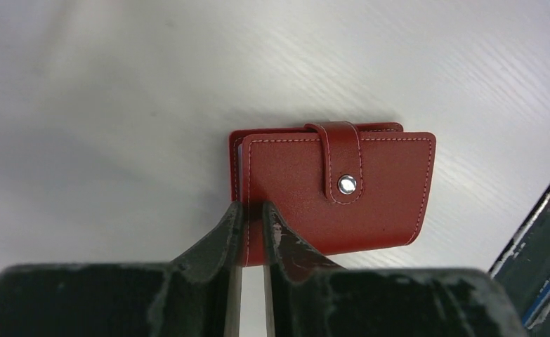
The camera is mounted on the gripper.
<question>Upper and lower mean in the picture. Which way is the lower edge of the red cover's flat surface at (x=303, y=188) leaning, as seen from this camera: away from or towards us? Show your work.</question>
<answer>Normal (right, down, forward): [0.24, 0.20, -0.95]
Result: away from us</answer>
